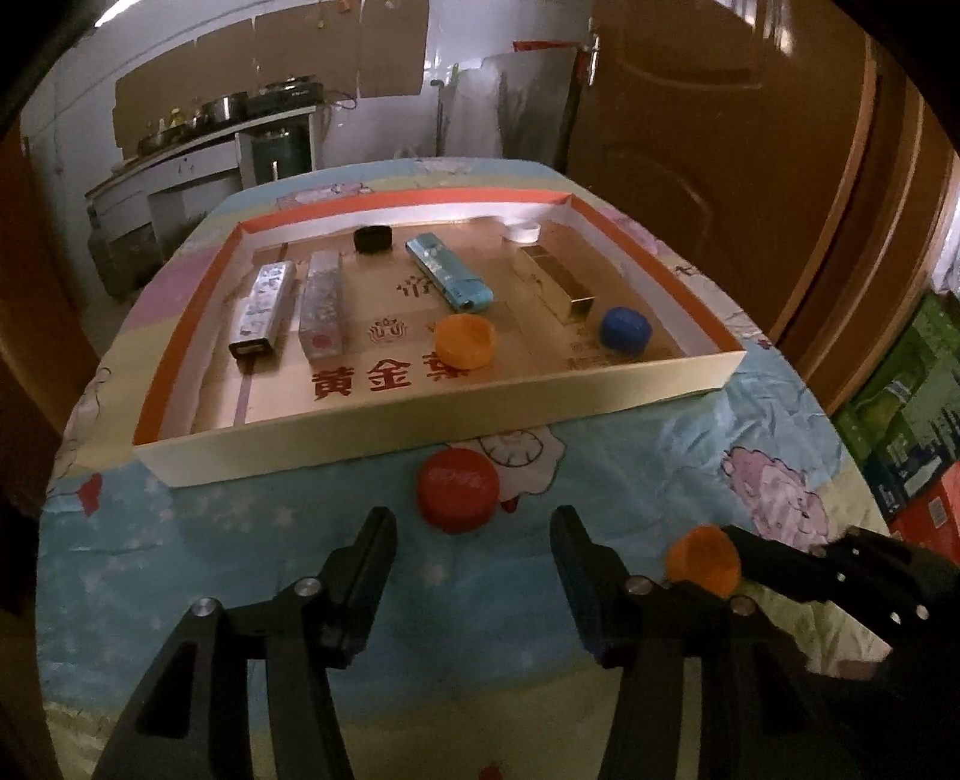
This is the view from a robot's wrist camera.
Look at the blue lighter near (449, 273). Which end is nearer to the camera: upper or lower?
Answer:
the lower end
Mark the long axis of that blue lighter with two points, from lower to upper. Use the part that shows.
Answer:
(483, 311) and (414, 235)
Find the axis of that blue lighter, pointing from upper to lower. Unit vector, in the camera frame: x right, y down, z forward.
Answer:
x=0.50, y=0.71, z=-0.50
